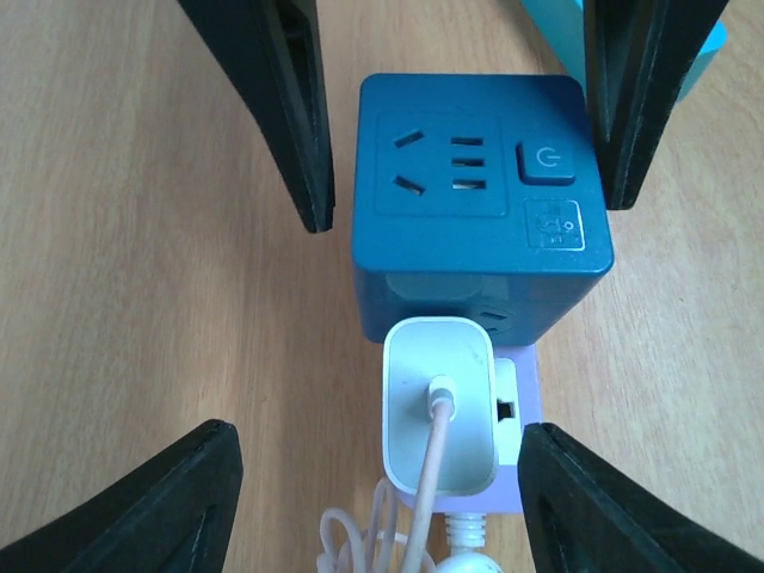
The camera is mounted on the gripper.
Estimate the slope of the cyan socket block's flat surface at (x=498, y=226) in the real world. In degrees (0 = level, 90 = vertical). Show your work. Normal (right, down, forward): (-0.02, -0.36, -0.93)
Up: (-0.07, -0.33, -0.94)
Result: 3°.
